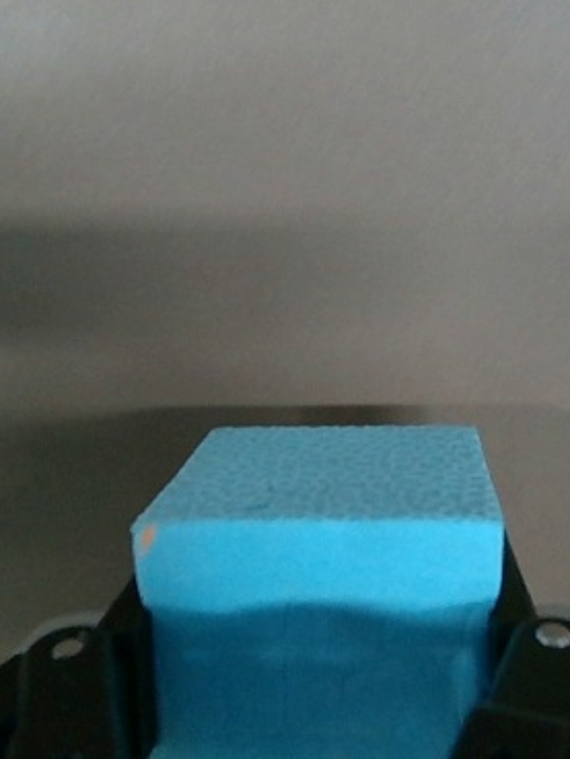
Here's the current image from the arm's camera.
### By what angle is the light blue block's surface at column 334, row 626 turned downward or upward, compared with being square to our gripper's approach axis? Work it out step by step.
Normal (right, down, forward): [-0.14, 0.27, -0.95]
Fingers: [0.12, -0.25, 0.96]
Result: 1 deg down

